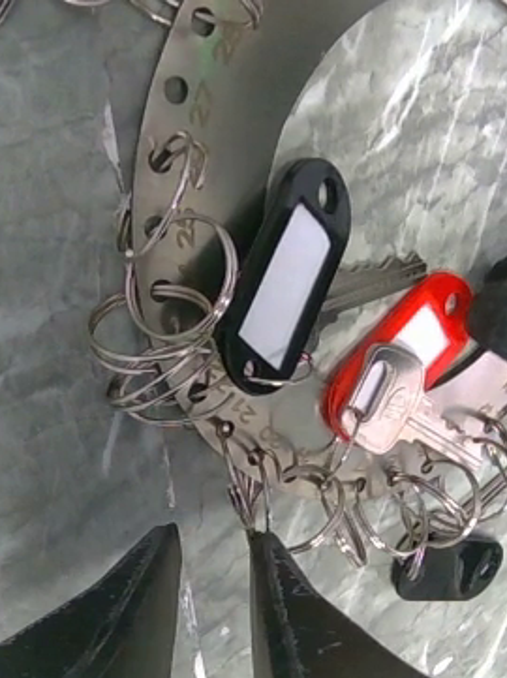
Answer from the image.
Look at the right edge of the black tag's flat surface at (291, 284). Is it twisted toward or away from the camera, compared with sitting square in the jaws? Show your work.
Normal (right, down, forward): x=0.71, y=0.04, z=-0.70
Line between the fingertips: x=1.00, y=0.01, z=0.01
Result: Away.
